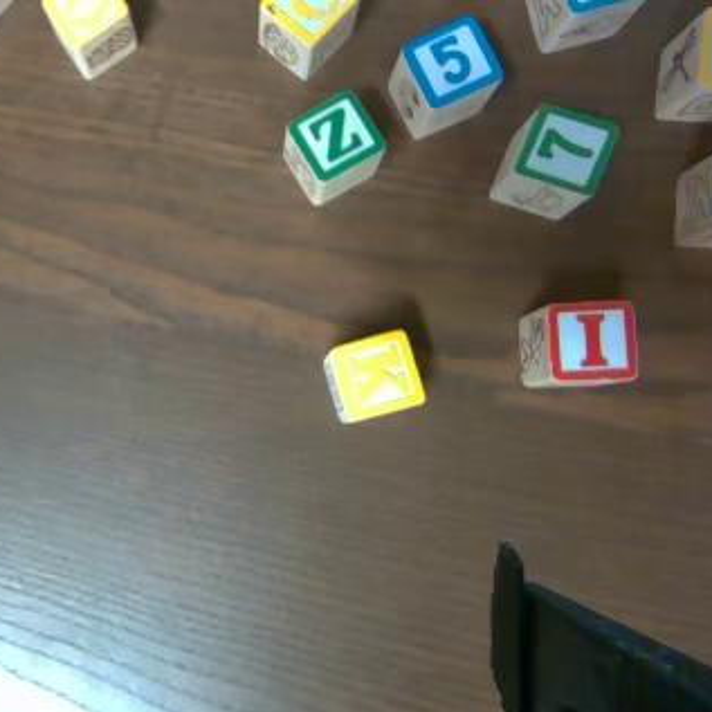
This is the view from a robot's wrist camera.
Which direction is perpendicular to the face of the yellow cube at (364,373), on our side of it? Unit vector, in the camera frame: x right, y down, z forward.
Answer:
(0.09, -0.04, -1.00)
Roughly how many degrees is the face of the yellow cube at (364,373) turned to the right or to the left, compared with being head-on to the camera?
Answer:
6° right
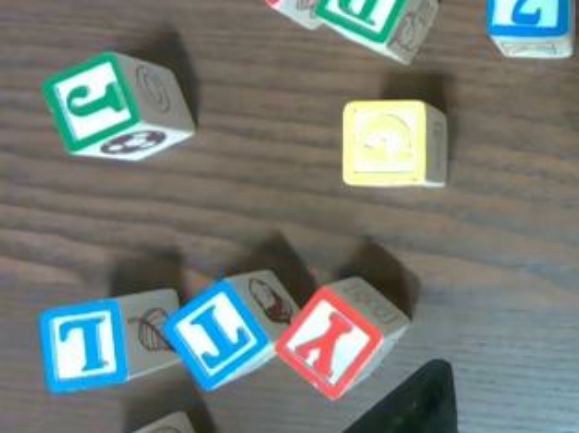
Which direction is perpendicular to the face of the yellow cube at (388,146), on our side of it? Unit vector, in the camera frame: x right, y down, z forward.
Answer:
(-0.48, 0.02, -0.88)
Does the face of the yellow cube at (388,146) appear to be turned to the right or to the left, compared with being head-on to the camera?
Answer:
left
